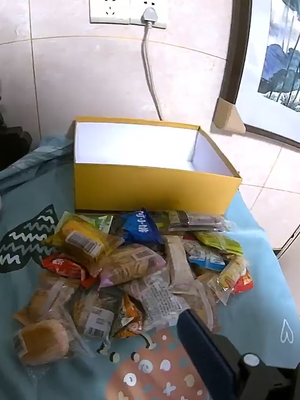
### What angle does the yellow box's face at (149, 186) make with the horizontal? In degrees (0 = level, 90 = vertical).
89 degrees.

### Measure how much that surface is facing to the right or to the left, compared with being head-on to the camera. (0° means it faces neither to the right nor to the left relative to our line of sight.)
13 degrees right.

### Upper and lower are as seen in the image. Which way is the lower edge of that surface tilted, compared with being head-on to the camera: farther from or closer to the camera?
Farther.

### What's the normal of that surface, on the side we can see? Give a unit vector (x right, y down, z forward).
(0.18, 0.67, -0.72)

